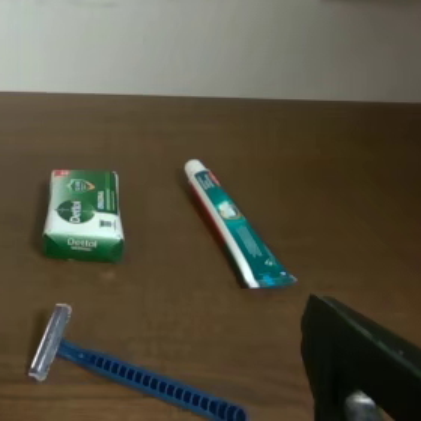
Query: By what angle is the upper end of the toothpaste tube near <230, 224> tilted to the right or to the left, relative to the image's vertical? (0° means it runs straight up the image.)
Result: Left by 33 degrees
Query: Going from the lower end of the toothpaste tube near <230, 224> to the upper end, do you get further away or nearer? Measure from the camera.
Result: Further away
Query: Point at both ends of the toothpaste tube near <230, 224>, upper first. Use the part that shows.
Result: <189, 160> and <274, 292>
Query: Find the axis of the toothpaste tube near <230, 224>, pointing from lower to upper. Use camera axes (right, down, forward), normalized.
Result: [-0.38, -0.66, 0.65]
